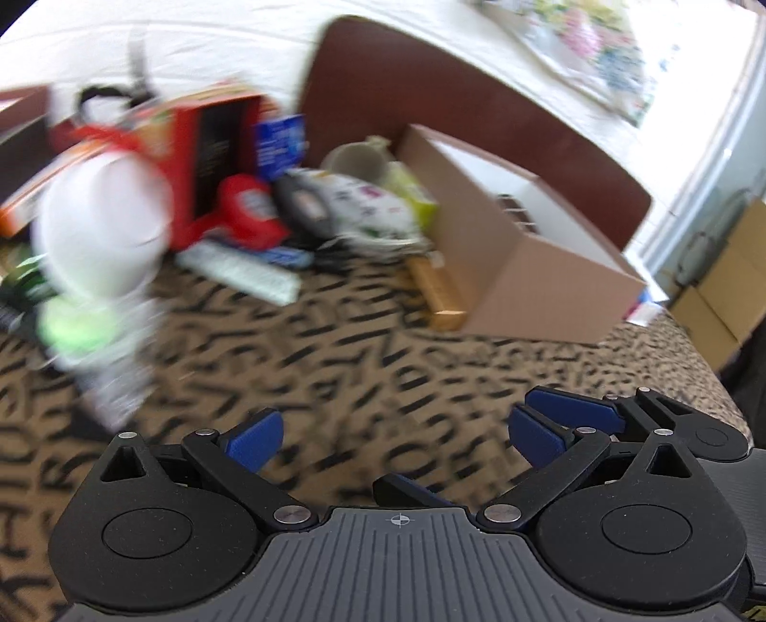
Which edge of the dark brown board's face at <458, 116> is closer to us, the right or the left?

Left

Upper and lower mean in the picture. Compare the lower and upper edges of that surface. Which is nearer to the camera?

Upper

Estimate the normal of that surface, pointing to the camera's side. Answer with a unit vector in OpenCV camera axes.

(0.28, 0.64, -0.71)

